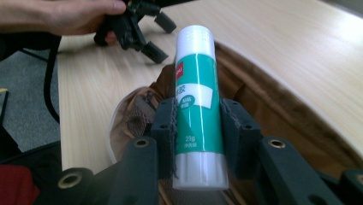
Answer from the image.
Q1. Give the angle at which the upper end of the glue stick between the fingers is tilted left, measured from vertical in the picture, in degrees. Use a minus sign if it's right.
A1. 4

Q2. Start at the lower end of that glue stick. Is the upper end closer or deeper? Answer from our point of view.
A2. deeper

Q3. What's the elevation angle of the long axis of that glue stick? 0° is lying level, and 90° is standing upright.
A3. 10°

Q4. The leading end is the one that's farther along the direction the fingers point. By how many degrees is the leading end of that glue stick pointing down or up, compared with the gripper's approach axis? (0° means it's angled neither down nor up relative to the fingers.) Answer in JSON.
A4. {"direction": "up", "degrees": 44}

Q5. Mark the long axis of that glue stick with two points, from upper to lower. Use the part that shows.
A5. column 192, row 25 and column 202, row 189

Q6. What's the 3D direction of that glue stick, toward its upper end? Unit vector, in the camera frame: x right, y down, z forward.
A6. x=-0.02, y=-0.87, z=0.49

